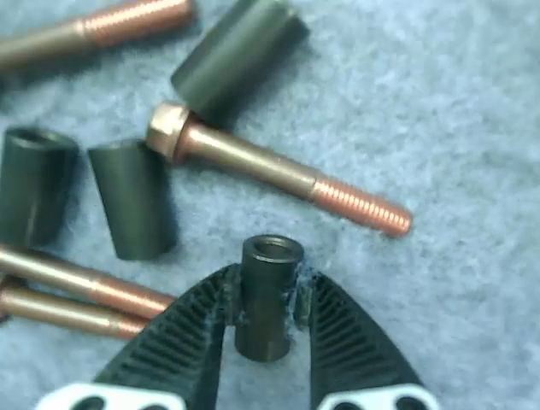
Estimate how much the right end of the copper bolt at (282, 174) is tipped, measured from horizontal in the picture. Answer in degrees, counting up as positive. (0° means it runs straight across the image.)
-22
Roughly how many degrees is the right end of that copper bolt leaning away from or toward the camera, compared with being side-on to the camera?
Away by 5°
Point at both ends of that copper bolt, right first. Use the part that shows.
(410, 226) and (150, 120)
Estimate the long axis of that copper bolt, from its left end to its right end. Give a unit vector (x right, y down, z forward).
[0.93, 0.37, 0.08]
